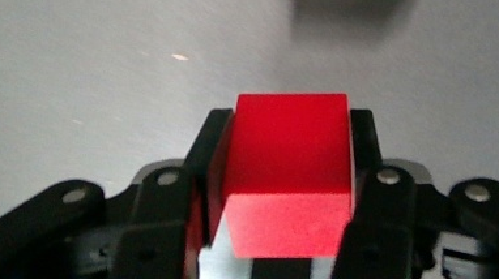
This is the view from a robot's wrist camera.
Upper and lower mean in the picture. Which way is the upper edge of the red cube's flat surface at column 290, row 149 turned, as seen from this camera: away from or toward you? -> away from me
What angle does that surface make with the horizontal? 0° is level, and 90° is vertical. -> 90 degrees
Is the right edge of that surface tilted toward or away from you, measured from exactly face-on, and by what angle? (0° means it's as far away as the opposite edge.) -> 3 degrees toward me
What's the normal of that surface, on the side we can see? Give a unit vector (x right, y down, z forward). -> x=-0.09, y=-0.57, z=-0.82
